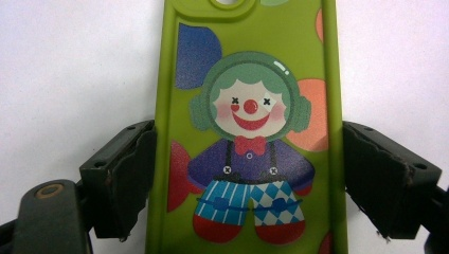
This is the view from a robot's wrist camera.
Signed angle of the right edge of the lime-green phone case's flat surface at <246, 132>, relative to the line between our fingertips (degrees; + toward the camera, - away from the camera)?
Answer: 1
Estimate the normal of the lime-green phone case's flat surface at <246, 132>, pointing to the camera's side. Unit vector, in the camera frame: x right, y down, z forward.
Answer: x=-0.01, y=-0.16, z=-0.99
